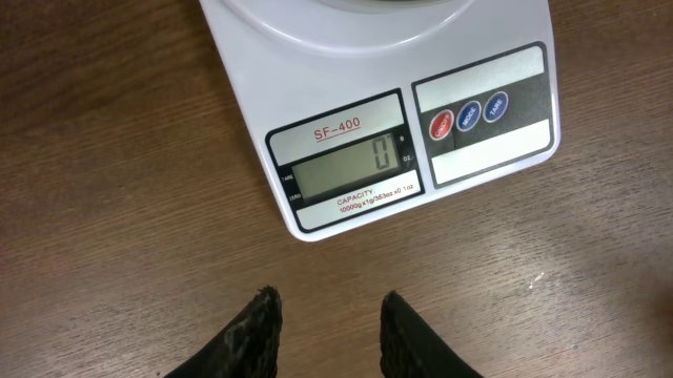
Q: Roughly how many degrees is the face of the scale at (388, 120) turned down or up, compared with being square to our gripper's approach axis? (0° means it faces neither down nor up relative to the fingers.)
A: 9 deg up
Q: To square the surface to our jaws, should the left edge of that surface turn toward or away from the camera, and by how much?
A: turn it 7 deg away from the camera
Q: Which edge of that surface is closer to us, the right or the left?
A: the left edge
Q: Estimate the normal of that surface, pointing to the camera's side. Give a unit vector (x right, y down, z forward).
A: x=0.12, y=0.29, z=-0.95
